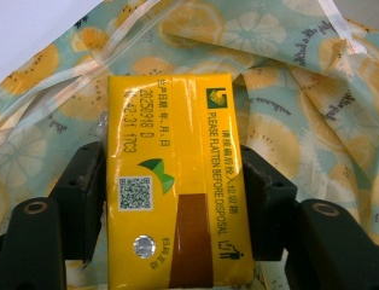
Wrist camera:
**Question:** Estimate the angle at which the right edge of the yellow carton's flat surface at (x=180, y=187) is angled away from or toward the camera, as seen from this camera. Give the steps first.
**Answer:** Normal (right, down, forward): x=0.18, y=-0.25, z=-0.95
Result: 9 degrees away from the camera.

